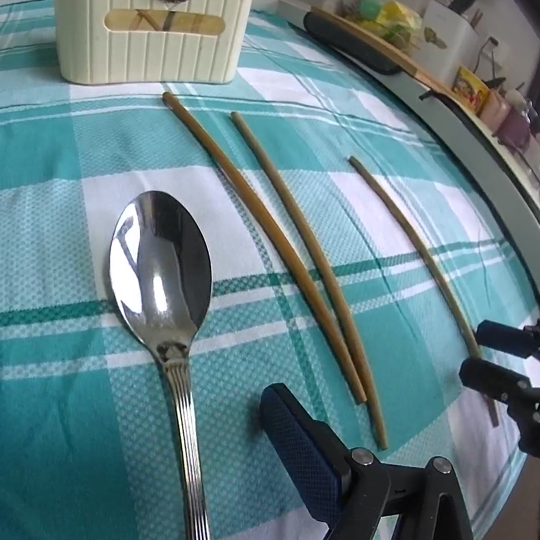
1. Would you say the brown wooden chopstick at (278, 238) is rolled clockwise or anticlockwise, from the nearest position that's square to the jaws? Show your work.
Ends: upper (163, 93); lower (362, 402)
Axis, lower to upper (right, down, forward): (-0.48, -0.81, 0.34)
Fingers: (-0.43, -0.20, 0.88)
Result: anticlockwise
